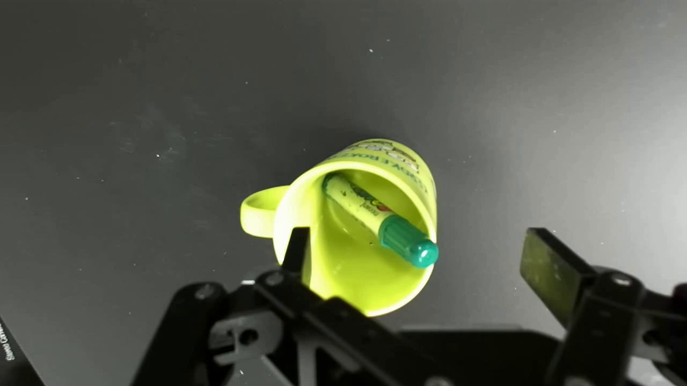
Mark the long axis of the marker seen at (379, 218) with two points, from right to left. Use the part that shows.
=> (434, 262) and (325, 176)
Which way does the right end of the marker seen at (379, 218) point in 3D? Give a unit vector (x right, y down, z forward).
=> [0.41, 0.33, -0.85]
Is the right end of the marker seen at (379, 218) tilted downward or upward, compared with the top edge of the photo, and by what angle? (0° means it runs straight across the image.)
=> Downward by 38°
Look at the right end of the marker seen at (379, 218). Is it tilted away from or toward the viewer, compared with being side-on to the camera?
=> Toward the viewer
